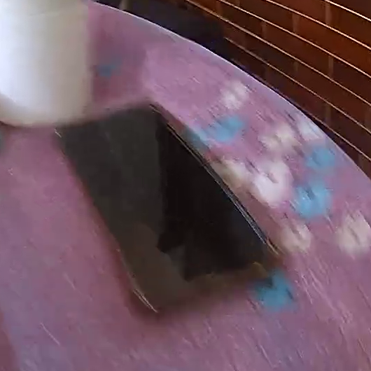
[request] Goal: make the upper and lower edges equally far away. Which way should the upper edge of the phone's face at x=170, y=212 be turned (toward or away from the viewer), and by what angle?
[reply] turn it toward the viewer by 46 deg
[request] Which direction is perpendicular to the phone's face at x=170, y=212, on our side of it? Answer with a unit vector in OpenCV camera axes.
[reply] x=0.01, y=-0.76, z=-0.65
